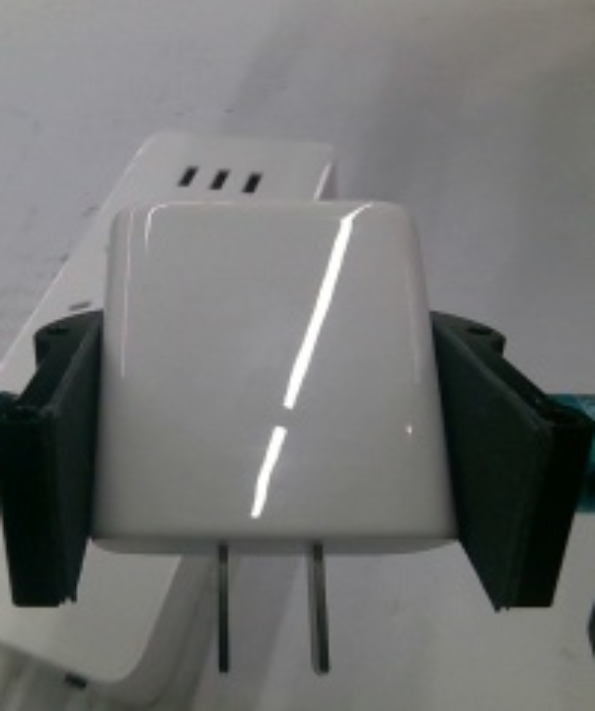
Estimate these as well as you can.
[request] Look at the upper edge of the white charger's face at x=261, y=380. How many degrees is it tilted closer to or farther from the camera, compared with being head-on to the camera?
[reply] 14° farther
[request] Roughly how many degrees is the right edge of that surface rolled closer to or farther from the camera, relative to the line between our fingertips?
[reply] 6° closer
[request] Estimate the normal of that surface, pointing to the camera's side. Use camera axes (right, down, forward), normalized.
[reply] [0.03, -0.28, -0.96]
